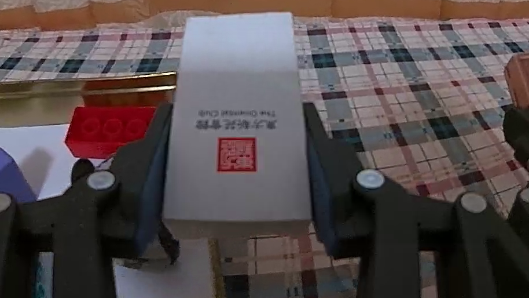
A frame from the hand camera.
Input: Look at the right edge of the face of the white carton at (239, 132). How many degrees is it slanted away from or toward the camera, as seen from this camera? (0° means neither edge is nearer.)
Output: Away from the camera by 2°
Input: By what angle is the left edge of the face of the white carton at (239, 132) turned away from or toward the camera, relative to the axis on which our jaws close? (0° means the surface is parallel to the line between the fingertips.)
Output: 0°
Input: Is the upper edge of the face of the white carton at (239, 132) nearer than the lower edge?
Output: Nope
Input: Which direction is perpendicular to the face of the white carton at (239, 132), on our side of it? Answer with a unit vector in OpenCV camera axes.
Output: (0.09, -0.40, -0.91)
